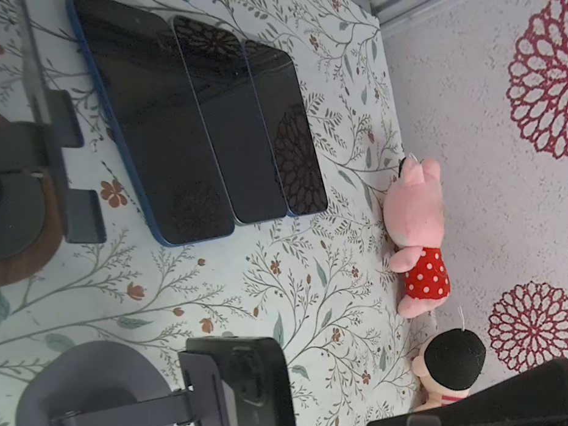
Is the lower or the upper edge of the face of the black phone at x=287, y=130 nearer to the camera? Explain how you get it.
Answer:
Normal (right, down, forward): [0.73, -0.23, -0.65]
Result: Lower
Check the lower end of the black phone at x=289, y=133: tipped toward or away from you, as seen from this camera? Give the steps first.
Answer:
Ends: lower x=310, y=214; upper x=264, y=37
Axis, upper to lower (right, down, forward): [0.23, 0.97, -0.08]
Result: Toward
